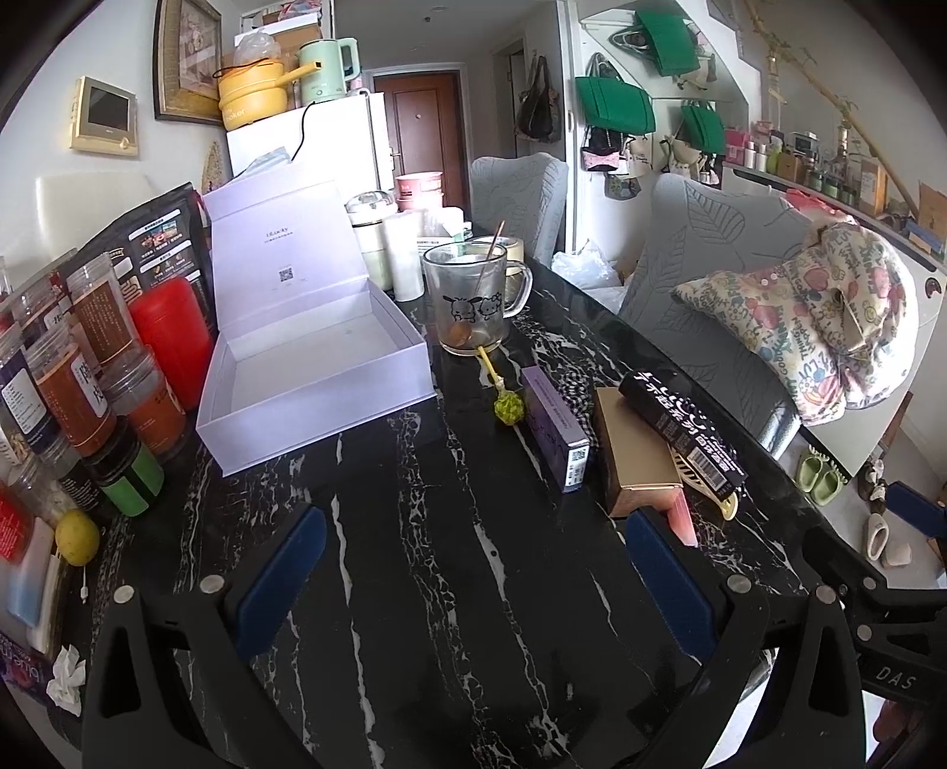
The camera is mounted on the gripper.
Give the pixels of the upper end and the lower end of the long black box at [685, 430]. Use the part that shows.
[628, 374] and [739, 488]
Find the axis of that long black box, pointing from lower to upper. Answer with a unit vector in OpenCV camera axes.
x=-0.50, y=-0.63, z=0.60
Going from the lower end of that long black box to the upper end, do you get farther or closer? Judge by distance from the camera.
farther
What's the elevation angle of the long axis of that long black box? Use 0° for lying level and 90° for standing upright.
9 degrees
